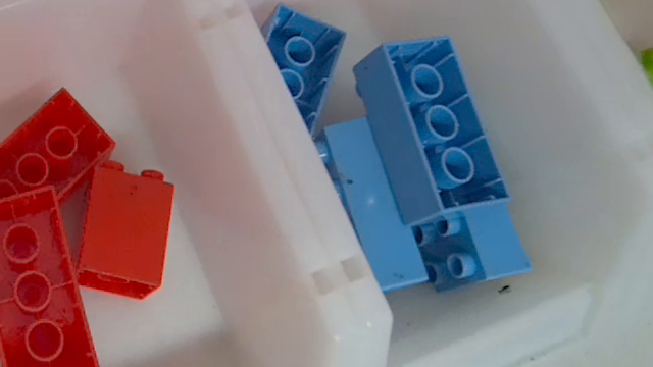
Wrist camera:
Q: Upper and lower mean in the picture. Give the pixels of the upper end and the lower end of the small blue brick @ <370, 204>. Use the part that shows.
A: <336, 123> and <406, 288>
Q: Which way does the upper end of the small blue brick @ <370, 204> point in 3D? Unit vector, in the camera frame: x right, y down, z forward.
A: [-0.37, -0.92, 0.16]
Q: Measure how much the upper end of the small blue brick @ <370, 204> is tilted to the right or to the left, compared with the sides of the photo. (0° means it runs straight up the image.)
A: 23 deg to the left
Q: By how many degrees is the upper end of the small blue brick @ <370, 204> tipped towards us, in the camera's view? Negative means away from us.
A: -7
